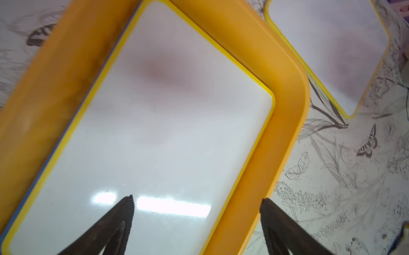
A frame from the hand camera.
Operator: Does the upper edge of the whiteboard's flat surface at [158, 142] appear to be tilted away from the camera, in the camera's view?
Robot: no
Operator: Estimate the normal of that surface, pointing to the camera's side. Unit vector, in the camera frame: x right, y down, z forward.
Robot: [0.33, 0.11, -0.94]
